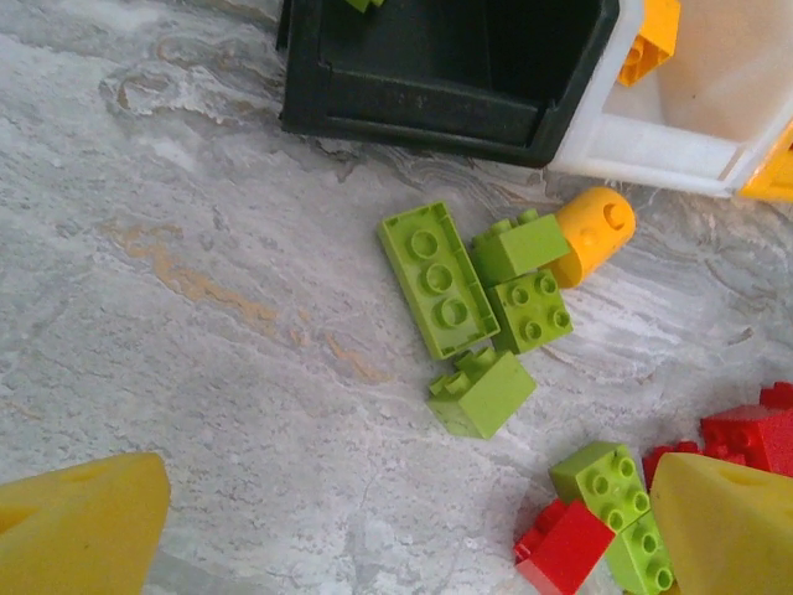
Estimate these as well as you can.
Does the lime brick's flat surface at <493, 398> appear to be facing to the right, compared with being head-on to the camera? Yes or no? Yes.
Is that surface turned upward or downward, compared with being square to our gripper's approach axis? Up.
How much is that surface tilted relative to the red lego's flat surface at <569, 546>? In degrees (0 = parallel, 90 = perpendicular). 25°.
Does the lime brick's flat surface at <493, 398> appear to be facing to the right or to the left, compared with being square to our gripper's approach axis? Right.
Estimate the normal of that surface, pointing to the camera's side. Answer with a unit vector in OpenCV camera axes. x=0.32, y=-0.19, z=-0.93
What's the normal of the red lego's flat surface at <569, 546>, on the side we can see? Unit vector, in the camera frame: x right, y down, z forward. x=0.01, y=-0.50, z=-0.87
